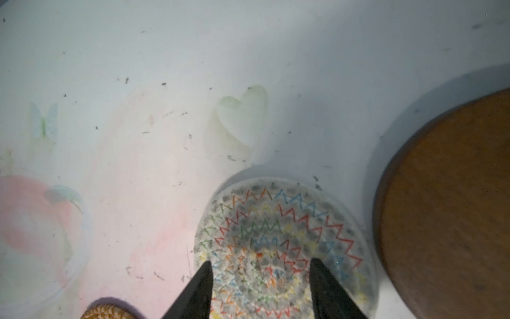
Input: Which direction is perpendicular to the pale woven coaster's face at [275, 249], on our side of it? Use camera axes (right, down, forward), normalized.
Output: [-0.34, 0.05, -0.94]
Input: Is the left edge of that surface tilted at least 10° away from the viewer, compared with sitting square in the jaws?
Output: yes
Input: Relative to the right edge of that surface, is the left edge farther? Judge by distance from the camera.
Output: yes
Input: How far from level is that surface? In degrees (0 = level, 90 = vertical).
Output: 3°
